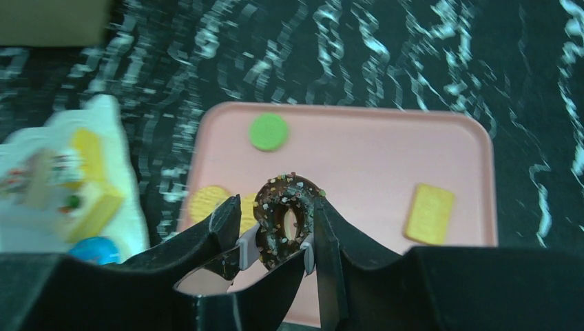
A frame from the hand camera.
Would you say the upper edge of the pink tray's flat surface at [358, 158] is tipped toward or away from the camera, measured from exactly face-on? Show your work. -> Normal (right, down, forward): x=-0.14, y=-0.28, z=-0.95
Result: Away.
